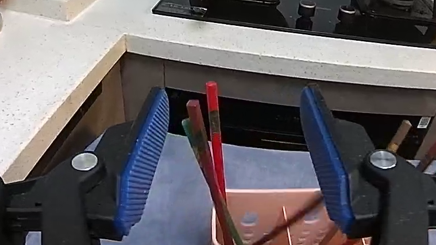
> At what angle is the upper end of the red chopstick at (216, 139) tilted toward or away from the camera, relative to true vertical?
24° away
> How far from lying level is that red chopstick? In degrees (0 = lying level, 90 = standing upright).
65°
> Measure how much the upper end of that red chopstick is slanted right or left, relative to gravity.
10° left
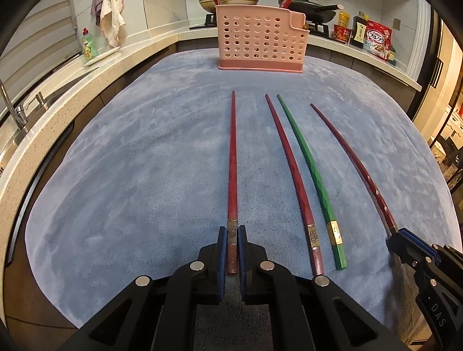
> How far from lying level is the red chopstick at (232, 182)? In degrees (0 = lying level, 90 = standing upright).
0°
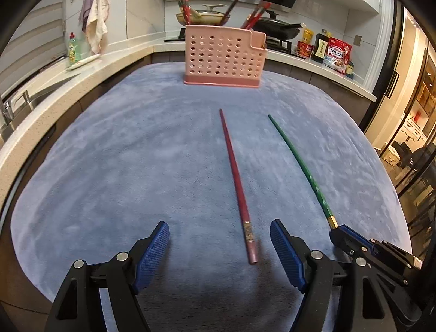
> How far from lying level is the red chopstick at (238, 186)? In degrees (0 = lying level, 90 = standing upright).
1°
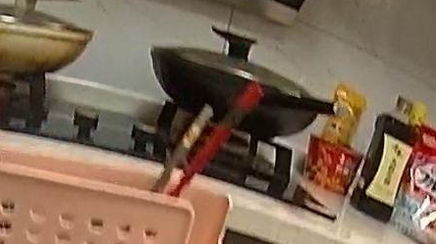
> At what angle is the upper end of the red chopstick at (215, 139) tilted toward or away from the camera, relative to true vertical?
10° away
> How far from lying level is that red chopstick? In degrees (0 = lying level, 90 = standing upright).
67°
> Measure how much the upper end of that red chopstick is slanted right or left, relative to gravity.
21° right
